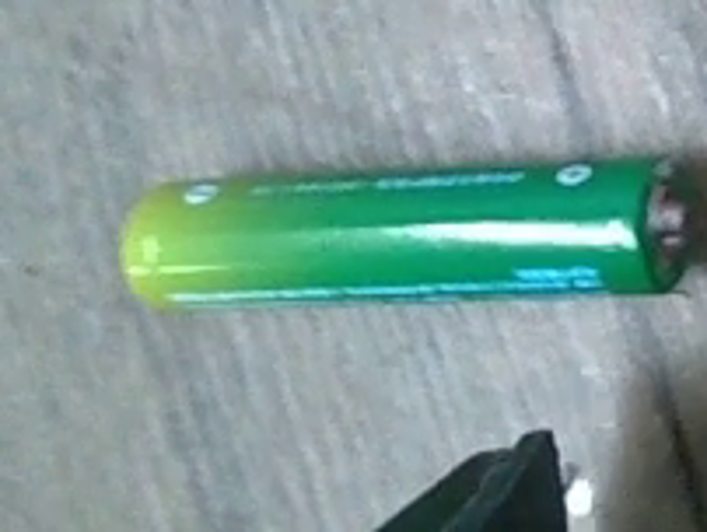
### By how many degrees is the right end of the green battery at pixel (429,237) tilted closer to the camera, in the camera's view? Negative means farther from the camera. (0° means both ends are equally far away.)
34

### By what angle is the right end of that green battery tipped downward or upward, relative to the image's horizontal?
2° upward

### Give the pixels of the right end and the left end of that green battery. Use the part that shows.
(695,227) and (123,250)

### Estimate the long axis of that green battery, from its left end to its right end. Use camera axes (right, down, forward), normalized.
x=0.82, y=-0.01, z=-0.58

